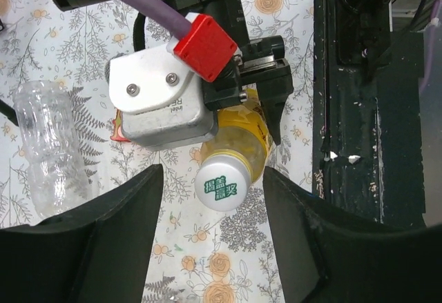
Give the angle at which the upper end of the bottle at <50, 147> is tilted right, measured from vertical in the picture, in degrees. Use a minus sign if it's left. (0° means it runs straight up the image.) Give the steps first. Ends: upper <37, 80>; lower <63, 212>
Result: -11
